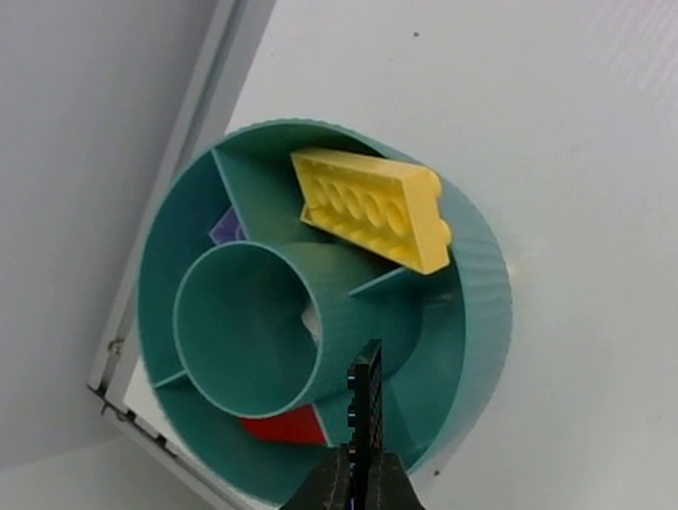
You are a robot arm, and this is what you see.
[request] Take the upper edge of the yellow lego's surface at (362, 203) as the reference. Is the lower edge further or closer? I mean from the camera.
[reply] Further.
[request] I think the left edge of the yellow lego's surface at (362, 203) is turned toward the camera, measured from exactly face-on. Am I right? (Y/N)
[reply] N
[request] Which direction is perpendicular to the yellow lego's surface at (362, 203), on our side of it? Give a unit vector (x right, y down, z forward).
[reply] [-0.85, 0.45, -0.28]
